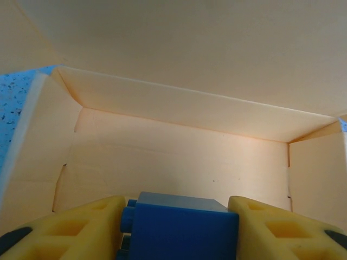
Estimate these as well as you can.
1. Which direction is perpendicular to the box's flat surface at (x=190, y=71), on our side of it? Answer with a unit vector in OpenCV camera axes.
x=-0.11, y=0.93, z=-0.36
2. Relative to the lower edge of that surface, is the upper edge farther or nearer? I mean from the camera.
Nearer
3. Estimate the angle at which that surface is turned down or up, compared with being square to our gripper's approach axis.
42° down
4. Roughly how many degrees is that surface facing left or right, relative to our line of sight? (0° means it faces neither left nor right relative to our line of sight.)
6° left
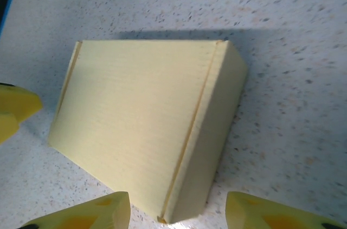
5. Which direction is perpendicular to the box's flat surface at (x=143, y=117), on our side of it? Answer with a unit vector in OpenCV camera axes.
x=-0.55, y=-0.23, z=-0.80
